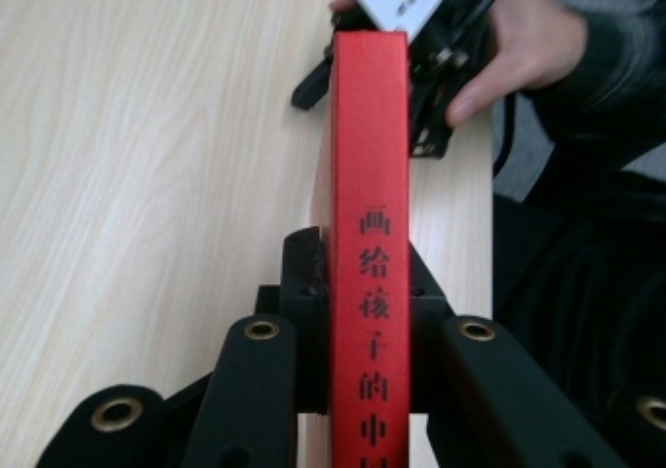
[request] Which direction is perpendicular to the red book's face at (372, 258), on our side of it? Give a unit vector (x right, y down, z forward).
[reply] x=0.08, y=-0.10, z=-0.99
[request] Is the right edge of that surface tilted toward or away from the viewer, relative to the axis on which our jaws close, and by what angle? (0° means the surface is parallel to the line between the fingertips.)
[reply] Away from the viewer by 1 degree.
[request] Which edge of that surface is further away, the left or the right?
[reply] The right edge.
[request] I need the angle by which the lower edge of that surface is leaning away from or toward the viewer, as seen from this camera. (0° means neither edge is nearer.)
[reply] Toward the viewer by 2 degrees.
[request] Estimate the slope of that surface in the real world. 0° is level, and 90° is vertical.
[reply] 16 degrees.
